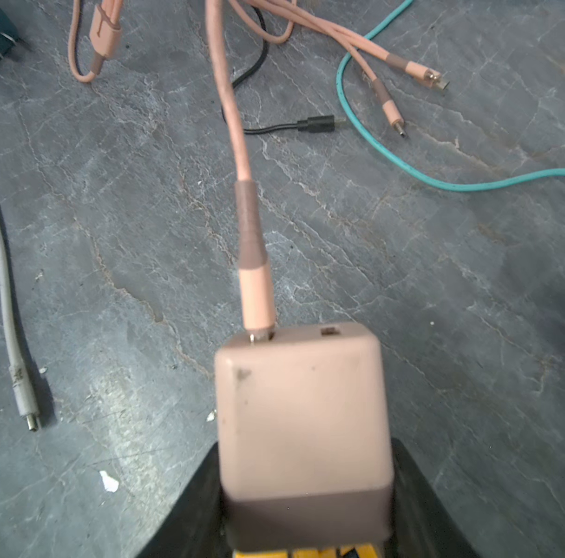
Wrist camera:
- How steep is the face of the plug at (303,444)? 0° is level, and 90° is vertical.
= 14°
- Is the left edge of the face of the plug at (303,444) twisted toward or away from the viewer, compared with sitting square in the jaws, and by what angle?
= toward by 1°
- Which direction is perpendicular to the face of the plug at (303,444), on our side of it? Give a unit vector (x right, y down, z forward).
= [-0.04, -0.03, -1.00]
